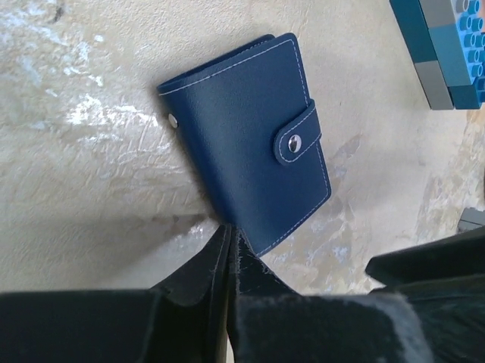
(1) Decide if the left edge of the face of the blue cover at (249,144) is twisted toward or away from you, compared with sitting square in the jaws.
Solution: Toward.
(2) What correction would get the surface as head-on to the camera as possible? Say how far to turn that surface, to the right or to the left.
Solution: Turn it 36 degrees left.
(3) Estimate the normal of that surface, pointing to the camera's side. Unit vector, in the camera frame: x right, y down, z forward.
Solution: [0.57, 0.20, -0.80]
